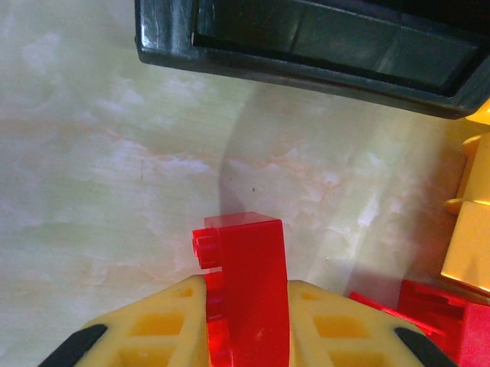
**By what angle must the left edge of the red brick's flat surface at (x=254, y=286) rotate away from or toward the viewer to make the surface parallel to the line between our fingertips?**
Turn it away from the viewer by 17°

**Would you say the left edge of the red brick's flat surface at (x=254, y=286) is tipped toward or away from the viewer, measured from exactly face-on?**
Toward

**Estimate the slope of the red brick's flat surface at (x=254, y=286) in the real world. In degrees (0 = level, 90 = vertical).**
5°

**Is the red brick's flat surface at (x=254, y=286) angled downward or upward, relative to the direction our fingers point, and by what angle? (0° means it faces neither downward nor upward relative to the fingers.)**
Up by 36°

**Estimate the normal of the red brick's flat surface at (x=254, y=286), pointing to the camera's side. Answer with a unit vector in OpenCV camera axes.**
[0.28, -0.11, -0.95]

